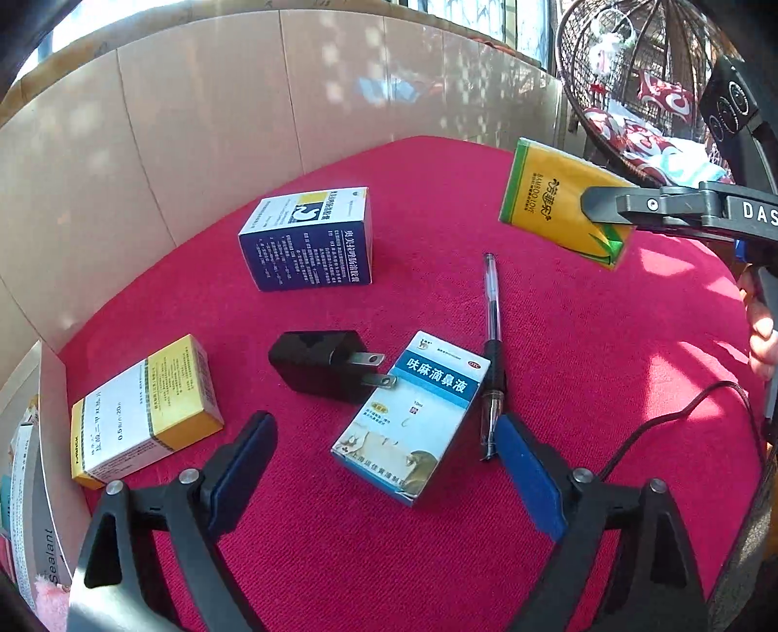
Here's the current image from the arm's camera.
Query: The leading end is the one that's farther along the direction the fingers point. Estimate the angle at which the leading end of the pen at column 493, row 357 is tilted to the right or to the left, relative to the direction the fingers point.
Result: right by 16°
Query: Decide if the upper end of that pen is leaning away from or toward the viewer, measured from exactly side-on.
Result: away
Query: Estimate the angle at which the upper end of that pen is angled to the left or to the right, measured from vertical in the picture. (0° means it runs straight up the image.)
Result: right by 1°
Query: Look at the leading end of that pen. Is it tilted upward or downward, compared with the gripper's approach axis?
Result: up
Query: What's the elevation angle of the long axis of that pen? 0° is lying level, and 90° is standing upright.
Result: 2°
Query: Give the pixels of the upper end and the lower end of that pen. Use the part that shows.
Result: column 490, row 253 and column 488, row 460
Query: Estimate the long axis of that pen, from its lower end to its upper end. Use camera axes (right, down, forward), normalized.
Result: x=0.22, y=-0.70, z=0.68
